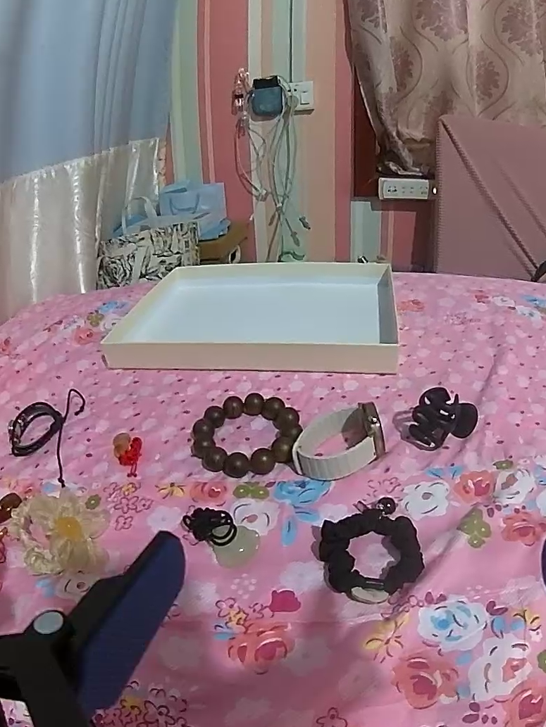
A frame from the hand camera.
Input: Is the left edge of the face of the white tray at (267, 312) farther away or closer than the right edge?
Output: Farther away.
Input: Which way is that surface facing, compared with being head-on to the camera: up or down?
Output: Up.
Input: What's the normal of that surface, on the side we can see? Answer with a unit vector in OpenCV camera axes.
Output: [-0.09, -0.84, -0.53]
